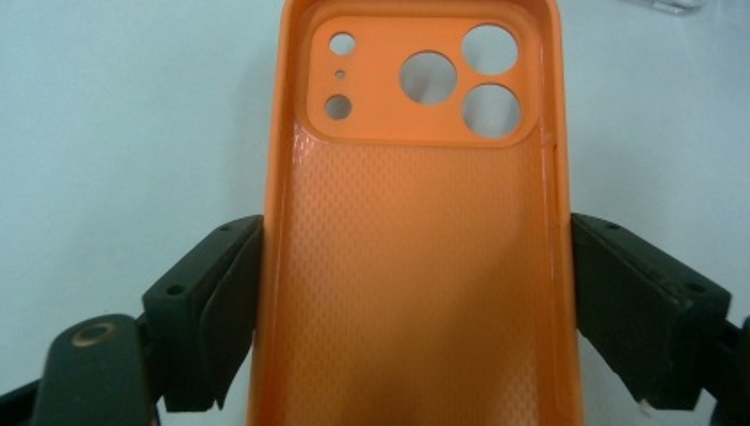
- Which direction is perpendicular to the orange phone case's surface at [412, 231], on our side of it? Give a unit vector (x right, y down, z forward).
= x=-0.03, y=-0.18, z=-0.98
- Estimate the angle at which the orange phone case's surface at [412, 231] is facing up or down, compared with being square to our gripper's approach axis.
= Up by 28°.
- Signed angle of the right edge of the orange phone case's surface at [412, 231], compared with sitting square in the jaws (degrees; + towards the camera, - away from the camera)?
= 1
